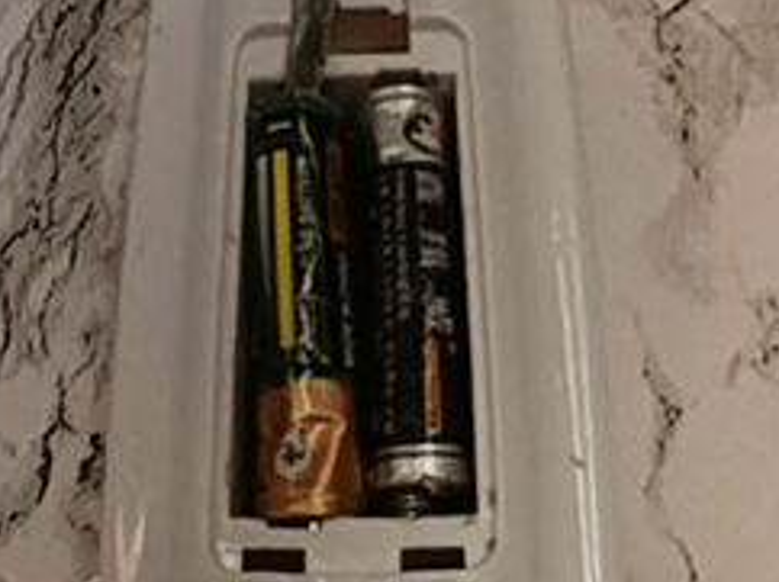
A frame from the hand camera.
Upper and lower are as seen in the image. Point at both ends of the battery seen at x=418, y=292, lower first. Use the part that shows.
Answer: x=425, y=513 and x=409, y=71
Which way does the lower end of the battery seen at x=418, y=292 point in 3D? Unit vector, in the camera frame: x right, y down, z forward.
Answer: [0.02, 0.93, -0.36]
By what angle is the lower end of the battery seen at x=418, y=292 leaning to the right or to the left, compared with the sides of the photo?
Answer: To the right by 2°
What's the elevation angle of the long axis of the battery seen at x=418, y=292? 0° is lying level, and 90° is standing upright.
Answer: 4°
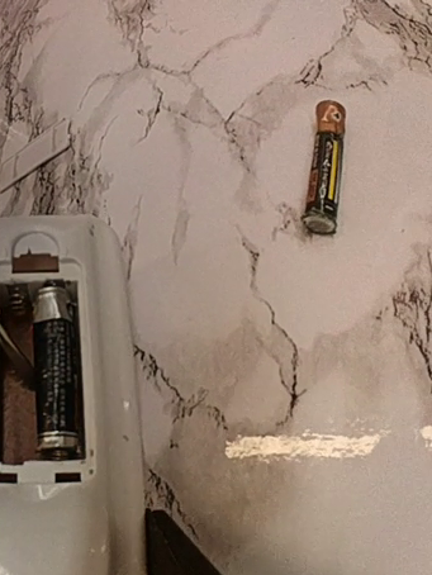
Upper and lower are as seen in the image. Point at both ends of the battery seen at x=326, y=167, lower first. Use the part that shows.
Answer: x=318, y=234 and x=331, y=100
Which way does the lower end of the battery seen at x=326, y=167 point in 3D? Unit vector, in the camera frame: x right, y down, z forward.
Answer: [-0.27, 0.93, -0.26]
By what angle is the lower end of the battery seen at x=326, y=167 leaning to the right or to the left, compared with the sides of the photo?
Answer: To the left by 5°
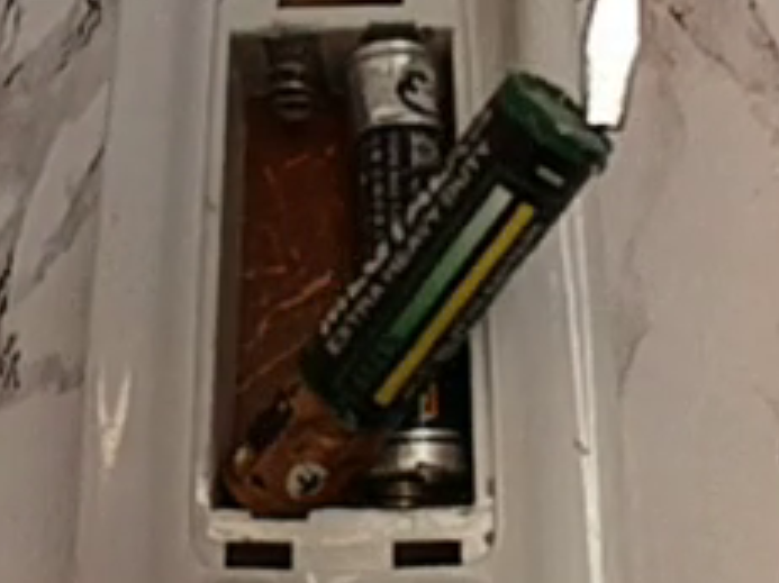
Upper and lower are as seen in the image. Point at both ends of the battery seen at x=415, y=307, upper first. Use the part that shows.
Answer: x=568, y=97 and x=256, y=514
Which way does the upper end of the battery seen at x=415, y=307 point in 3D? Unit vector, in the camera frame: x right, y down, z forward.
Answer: [0.56, -0.77, -0.29]
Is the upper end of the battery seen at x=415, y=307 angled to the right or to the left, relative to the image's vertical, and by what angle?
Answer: To the right by 37°
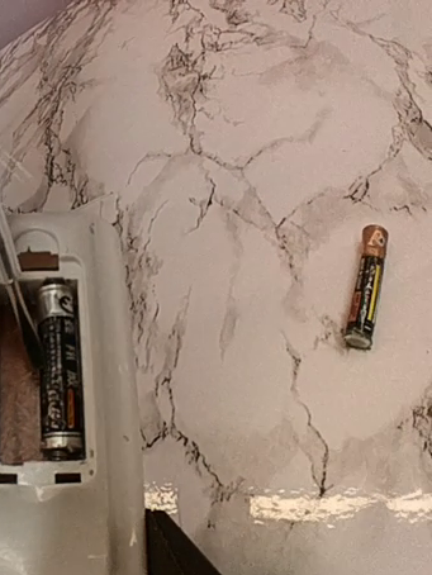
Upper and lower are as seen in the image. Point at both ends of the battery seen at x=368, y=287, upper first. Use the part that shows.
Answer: x=377, y=225 and x=355, y=347
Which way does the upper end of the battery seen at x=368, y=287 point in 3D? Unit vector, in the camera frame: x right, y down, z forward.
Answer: [0.31, -0.88, 0.36]
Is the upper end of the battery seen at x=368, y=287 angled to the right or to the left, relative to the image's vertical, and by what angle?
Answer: To the right by 10°
